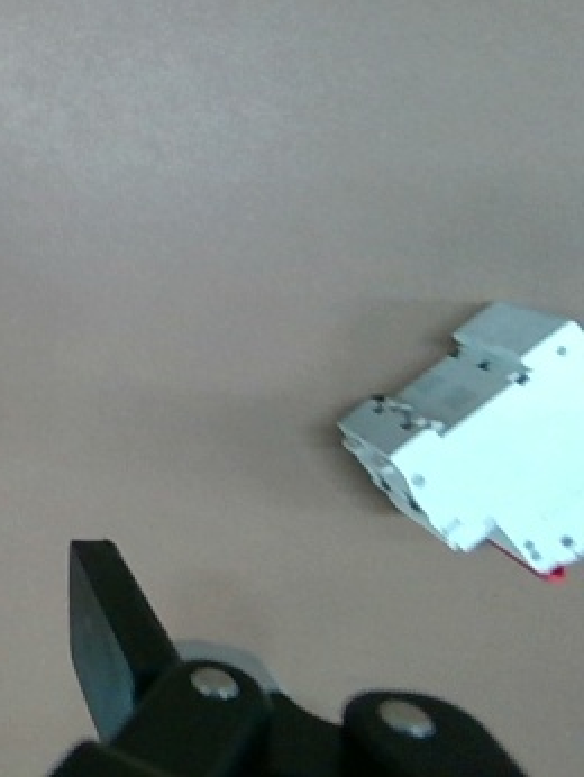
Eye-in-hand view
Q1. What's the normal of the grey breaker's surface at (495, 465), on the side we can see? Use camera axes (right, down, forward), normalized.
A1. [0.41, 0.27, -0.87]

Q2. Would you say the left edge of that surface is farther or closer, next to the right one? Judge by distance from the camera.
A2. Closer

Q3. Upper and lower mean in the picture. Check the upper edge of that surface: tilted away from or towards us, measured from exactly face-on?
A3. Towards us

